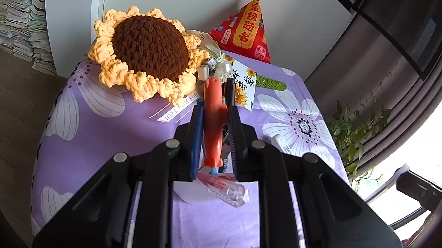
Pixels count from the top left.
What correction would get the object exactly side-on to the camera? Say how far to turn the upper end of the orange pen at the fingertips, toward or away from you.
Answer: Turn it 3° toward me.
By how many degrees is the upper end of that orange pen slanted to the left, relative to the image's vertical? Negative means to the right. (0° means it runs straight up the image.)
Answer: 0
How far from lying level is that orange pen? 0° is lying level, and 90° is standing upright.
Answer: 27°.
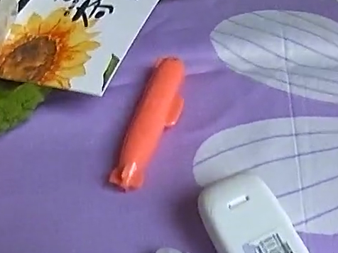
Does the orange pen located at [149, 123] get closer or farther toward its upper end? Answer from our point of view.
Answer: Farther.
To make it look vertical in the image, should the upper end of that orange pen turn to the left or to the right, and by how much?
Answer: Turn it 22° to the left.
